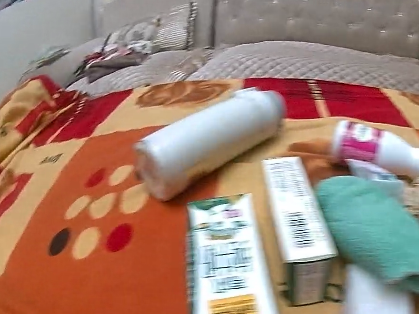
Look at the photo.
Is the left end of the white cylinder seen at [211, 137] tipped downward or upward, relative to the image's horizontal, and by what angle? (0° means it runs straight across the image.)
Downward by 29°.
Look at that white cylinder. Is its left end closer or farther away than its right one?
Closer.
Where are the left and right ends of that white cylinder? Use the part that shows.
[142, 180] and [283, 101]
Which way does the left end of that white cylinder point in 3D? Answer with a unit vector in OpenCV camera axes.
(-0.74, 0.44, -0.51)
